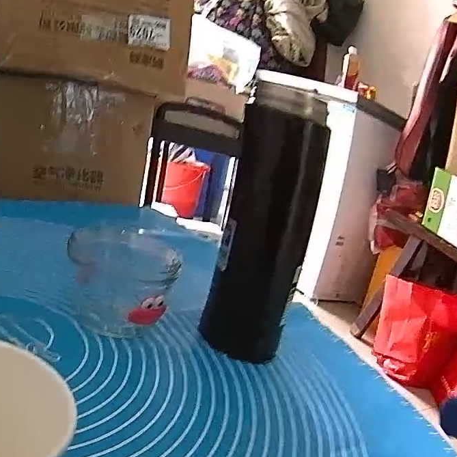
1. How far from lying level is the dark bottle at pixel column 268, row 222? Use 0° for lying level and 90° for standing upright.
87 deg
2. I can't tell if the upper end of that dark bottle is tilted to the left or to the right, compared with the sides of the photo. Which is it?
right
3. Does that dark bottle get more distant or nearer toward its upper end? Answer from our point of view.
nearer
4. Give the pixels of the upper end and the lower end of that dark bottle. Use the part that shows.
column 293, row 87 and column 228, row 356
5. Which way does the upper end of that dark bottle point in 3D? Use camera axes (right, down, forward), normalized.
(0.27, -0.95, -0.18)
